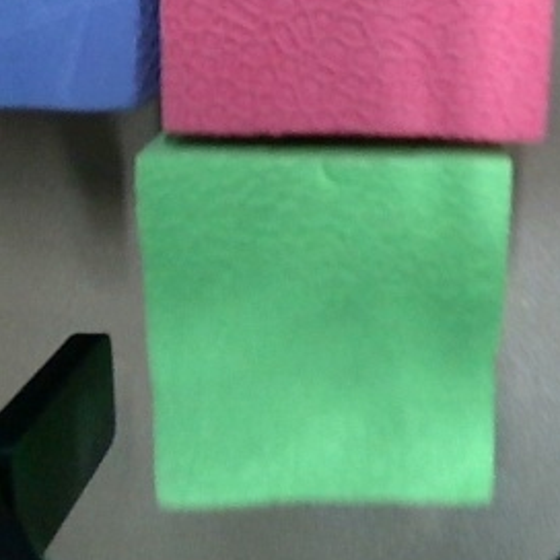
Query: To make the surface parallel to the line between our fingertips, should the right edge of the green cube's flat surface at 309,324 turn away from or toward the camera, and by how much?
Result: turn it 4 deg toward the camera
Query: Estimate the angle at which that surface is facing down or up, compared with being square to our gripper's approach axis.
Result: 5 deg down
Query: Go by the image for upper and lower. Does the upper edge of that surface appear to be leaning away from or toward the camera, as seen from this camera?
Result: toward
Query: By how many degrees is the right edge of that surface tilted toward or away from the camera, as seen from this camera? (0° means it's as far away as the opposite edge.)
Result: 2 deg toward
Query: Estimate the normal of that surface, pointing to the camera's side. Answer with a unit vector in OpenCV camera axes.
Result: (-0.07, 0.41, -0.91)
